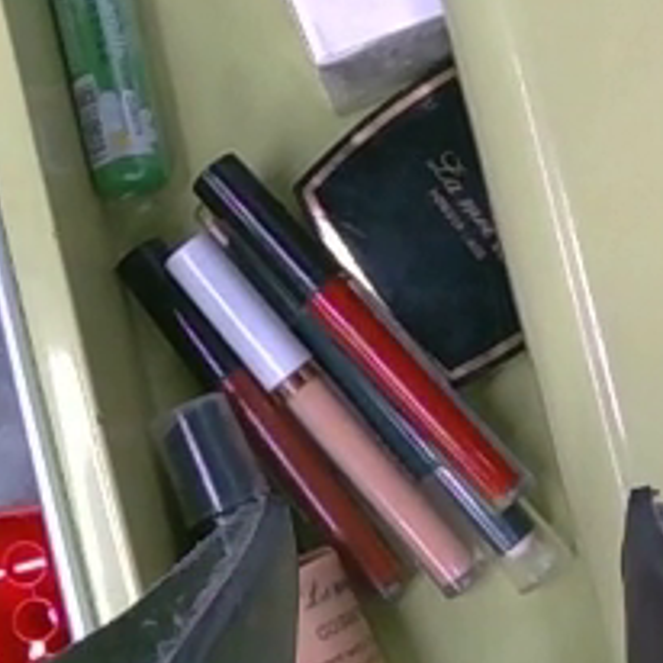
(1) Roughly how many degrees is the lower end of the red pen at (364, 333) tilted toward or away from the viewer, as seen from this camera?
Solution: 5 degrees toward
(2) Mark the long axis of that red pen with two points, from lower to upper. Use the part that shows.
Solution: (516, 497) and (209, 166)
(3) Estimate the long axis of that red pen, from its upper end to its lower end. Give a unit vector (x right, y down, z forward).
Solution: x=0.67, y=0.73, z=-0.11
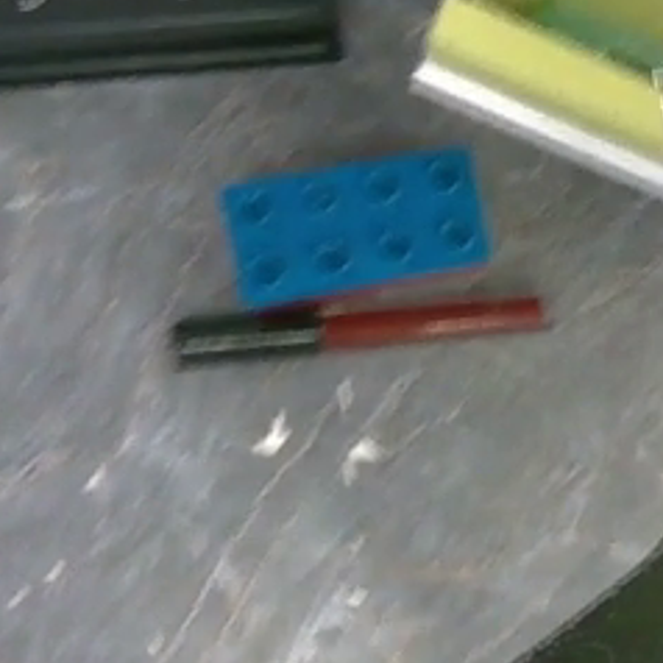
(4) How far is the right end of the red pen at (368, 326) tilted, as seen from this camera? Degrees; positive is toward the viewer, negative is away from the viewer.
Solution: 3
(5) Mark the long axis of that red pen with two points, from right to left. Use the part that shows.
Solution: (546, 311) and (171, 343)
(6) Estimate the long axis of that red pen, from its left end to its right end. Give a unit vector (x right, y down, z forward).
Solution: x=0.99, y=-0.09, z=-0.08
